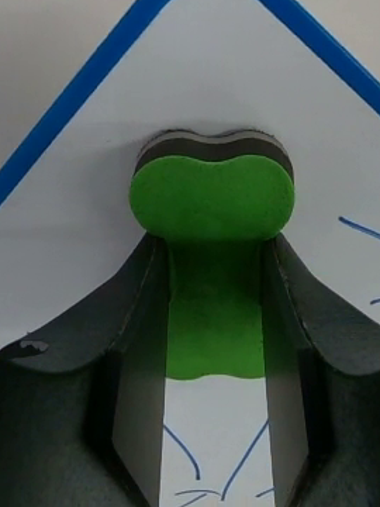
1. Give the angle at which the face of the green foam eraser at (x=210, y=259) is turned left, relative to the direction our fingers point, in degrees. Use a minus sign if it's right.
0
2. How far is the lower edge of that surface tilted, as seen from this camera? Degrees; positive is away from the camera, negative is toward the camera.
33
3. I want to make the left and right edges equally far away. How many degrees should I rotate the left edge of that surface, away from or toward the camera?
Turn it 2 degrees toward the camera
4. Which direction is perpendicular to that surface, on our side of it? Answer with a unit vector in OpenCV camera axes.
x=-0.06, y=0.54, z=-0.84
